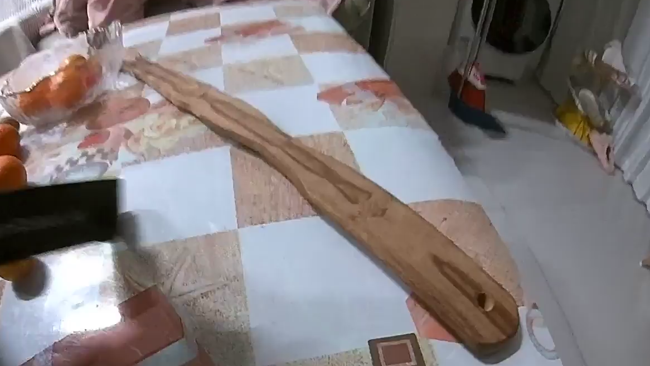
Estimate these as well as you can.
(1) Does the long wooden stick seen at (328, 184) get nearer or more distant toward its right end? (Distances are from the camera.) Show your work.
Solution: Ends: right (510, 339); left (125, 61)
Axis, left to right (right, down, forward): x=0.70, y=0.51, z=-0.49
Result: Nearer.
